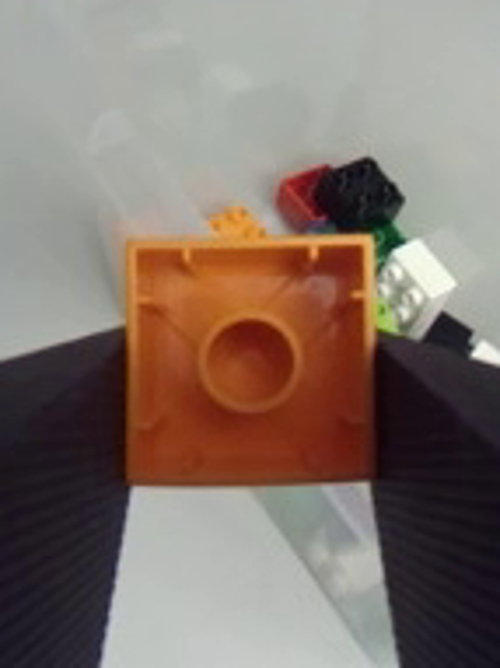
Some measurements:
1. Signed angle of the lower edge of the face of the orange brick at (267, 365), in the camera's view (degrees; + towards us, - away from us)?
-2
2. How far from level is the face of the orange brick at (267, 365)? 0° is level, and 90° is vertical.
29°.
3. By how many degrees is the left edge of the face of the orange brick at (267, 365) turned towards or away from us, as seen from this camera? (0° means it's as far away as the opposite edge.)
0°.
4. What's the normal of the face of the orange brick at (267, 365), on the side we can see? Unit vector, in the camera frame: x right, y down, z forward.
[-0.02, 0.00, -1.00]
